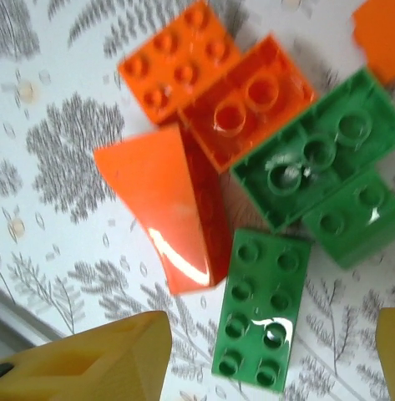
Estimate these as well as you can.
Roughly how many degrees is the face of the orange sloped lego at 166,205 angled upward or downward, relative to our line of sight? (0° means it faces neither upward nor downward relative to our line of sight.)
downward by 4 deg

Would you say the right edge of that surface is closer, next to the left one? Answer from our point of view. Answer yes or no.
yes

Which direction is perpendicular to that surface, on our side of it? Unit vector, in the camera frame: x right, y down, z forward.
x=-0.39, y=0.04, z=-0.92

